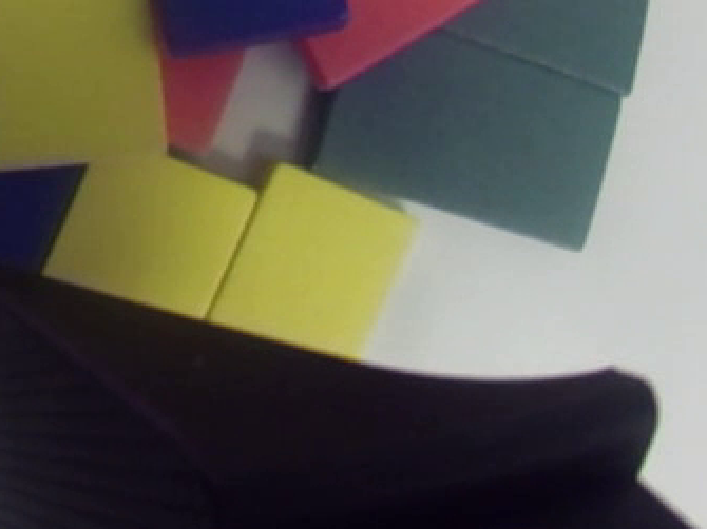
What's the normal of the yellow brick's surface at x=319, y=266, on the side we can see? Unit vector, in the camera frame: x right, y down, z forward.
[0.25, 0.20, -0.95]
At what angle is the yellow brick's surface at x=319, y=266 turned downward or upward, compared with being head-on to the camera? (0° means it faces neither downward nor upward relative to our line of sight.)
12° downward
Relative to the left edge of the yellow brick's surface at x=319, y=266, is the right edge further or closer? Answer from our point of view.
further
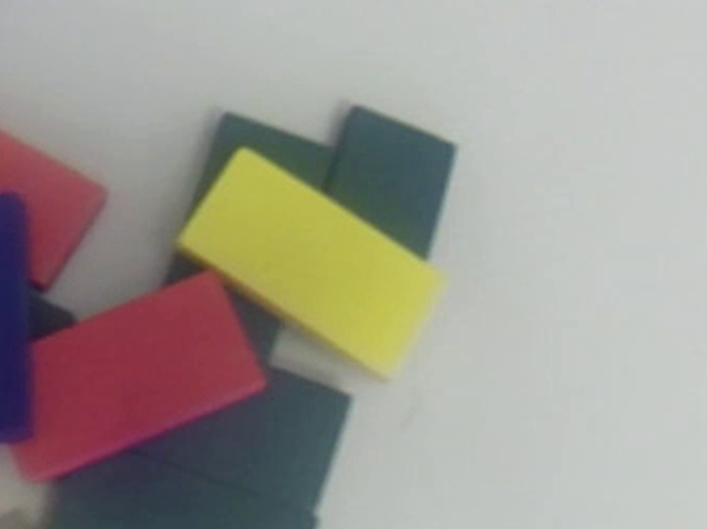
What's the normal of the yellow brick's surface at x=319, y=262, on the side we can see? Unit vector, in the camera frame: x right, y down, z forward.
[0.20, -0.28, -0.94]
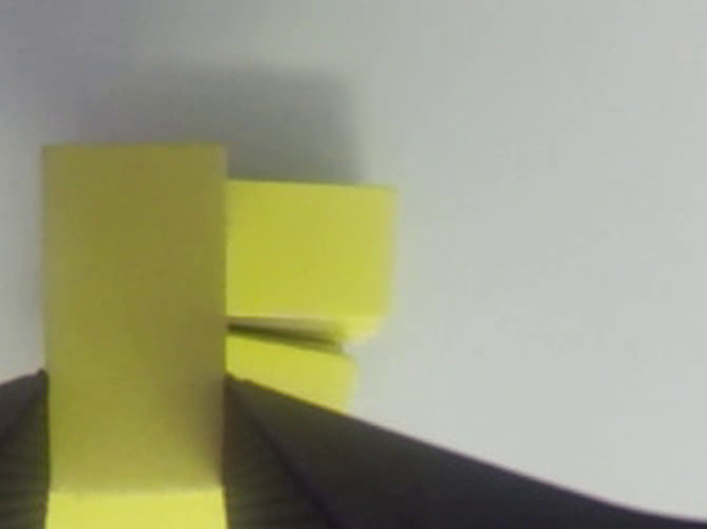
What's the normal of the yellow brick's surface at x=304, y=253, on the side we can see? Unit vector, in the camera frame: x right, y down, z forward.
[0.25, 0.03, -0.97]
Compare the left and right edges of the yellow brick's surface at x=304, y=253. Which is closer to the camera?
the left edge
